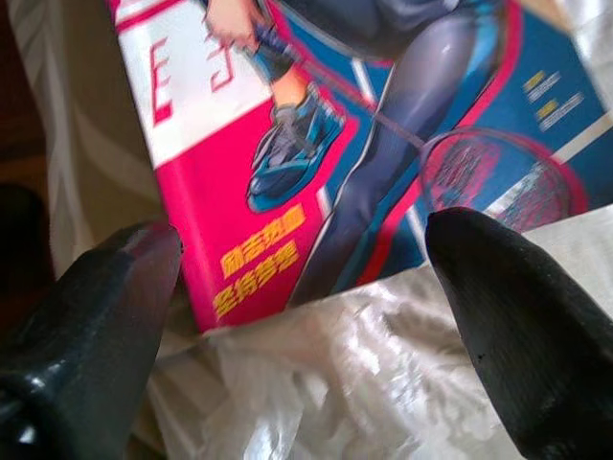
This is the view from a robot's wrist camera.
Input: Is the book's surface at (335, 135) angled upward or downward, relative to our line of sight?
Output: Up.
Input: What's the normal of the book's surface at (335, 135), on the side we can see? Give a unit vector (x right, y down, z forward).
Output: (-0.01, -0.11, -0.99)
